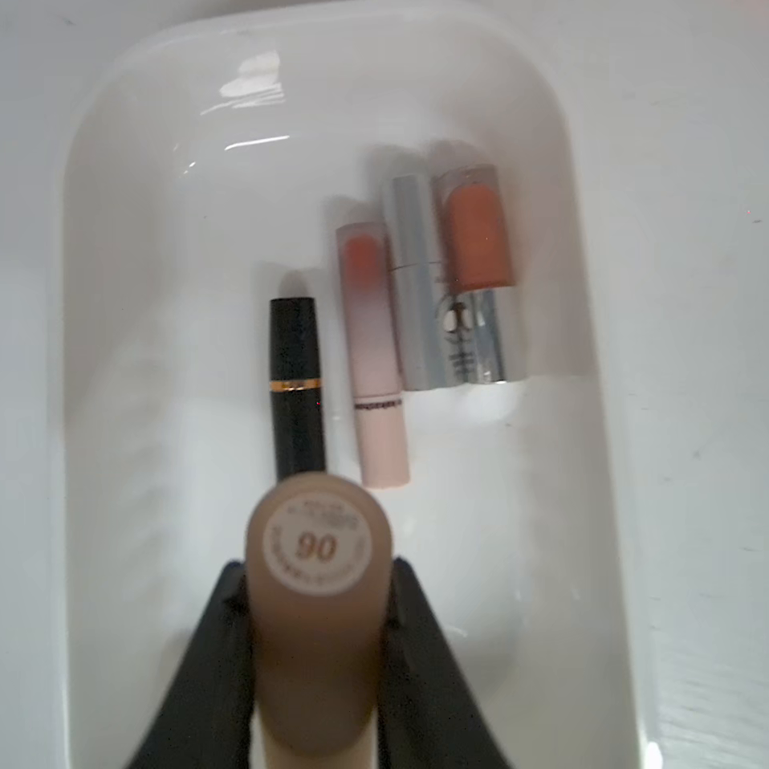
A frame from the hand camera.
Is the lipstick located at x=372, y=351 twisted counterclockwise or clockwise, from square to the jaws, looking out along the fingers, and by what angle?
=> Counterclockwise by 7 degrees.
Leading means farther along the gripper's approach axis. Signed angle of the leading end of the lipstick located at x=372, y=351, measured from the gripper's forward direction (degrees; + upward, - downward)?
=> 53
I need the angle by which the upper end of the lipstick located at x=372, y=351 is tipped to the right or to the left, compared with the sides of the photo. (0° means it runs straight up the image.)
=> To the left by 6 degrees.
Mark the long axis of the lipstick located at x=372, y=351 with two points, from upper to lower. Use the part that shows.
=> x=359, y=223 and x=387, y=488
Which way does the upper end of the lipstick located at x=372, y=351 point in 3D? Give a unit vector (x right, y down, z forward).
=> (-0.10, -0.99, -0.02)
